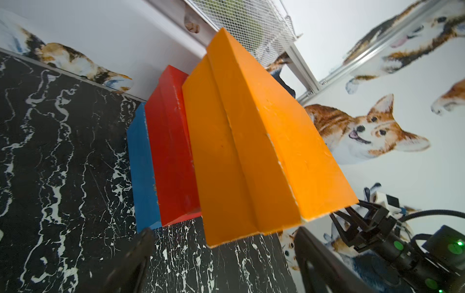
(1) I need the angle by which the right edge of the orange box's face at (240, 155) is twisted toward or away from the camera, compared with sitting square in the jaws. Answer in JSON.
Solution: {"direction": "toward", "degrees": 46}
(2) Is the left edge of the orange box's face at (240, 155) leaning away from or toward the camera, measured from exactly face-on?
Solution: away
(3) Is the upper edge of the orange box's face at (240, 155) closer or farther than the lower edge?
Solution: farther
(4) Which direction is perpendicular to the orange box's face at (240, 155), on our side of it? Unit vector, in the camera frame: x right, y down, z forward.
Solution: [-0.69, -0.14, -0.71]
